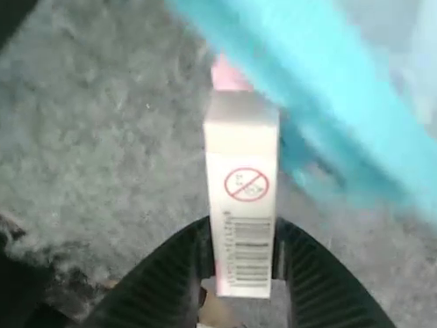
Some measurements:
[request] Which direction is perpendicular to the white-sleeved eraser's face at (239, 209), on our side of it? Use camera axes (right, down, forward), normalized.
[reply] x=-0.14, y=0.58, z=-0.80
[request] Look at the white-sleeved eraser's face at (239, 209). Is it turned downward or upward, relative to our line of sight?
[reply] down
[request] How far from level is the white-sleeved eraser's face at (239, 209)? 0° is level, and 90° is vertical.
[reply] 6 degrees
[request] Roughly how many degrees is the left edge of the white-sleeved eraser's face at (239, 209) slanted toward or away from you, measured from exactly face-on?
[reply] 7 degrees away
